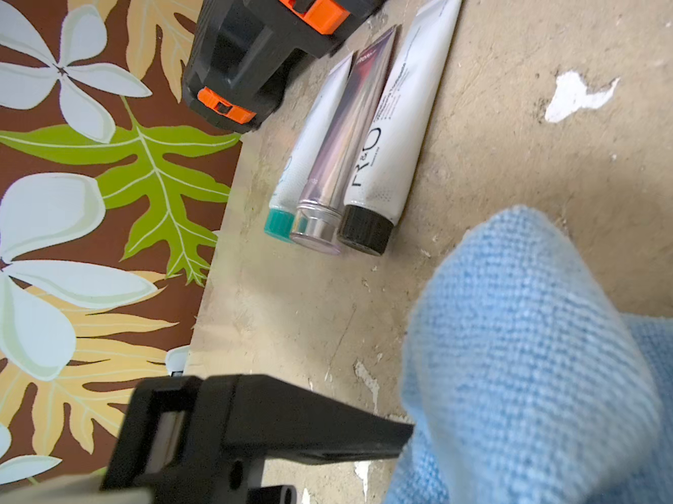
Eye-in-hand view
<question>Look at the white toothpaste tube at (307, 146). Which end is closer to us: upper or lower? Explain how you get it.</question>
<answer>Ends: upper (348, 52); lower (268, 235)
Axis, lower to upper (right, down, forward): x=0.38, y=-0.91, z=0.16
Result: Lower</answer>
